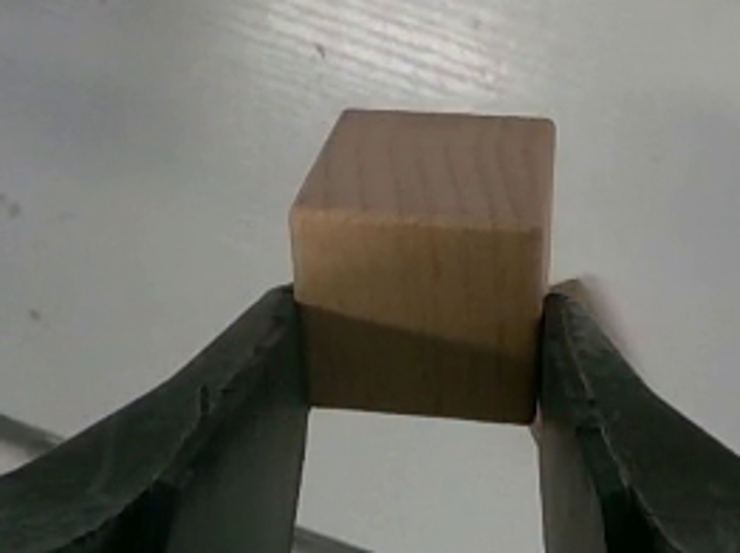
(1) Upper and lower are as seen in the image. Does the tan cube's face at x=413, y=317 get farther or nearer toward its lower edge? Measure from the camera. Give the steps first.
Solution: Normal (right, down, forward): (-0.21, 0.53, -0.82)
Result: Farther.
